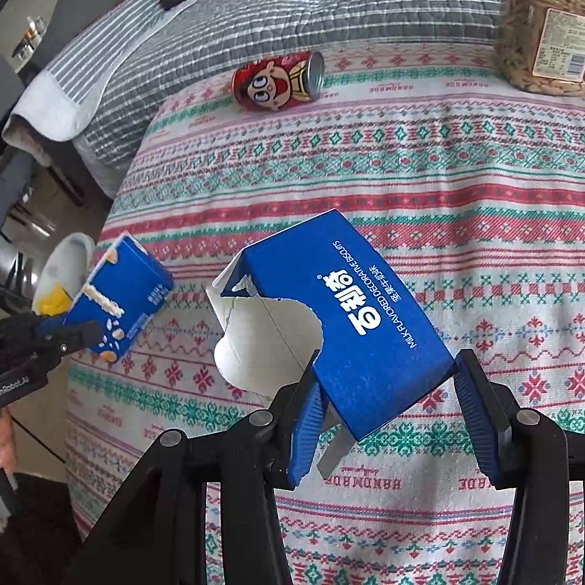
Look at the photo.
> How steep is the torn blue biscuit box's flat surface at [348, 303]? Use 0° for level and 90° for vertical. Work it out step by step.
Normal (right, down, forward): [-0.13, -0.51, -0.85]
Up: [-0.38, -0.35, -0.86]
Result: 17°
